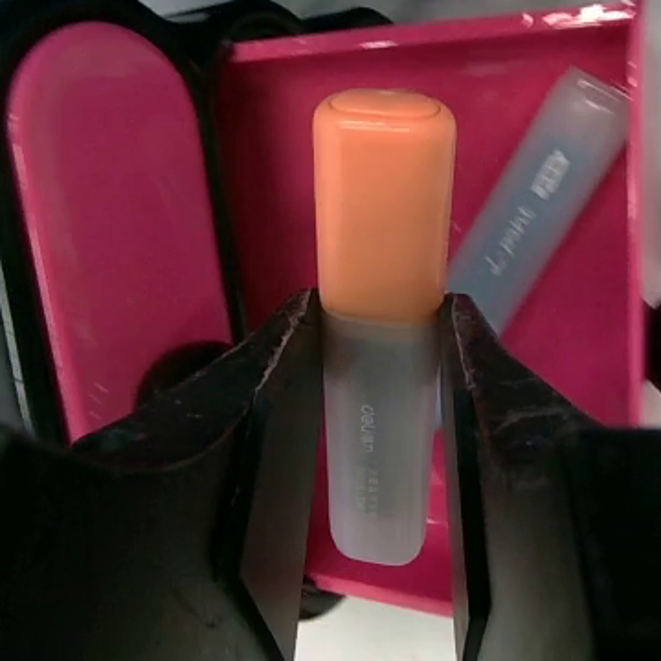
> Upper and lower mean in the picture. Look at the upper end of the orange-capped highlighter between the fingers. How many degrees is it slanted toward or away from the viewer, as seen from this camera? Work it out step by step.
Ends: upper (388, 90); lower (376, 564)
Axis, lower to upper (right, down, forward): (-0.02, -0.80, -0.60)
Result: toward by 41°
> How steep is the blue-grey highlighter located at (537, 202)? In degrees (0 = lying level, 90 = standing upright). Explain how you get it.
Ends: upper (607, 83); lower (470, 316)
Axis, lower to upper (right, down, forward): (0.38, -0.76, -0.52)
Up: (-0.58, 0.31, -0.75)
Result: 4°
